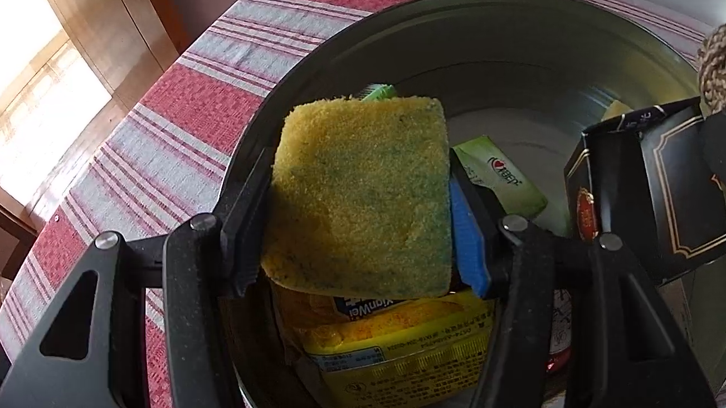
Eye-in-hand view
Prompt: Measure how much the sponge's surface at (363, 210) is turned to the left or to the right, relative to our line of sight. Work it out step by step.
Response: Normal (right, down, forward): x=-0.01, y=-0.26, z=-0.96
Result: 1° to the left.

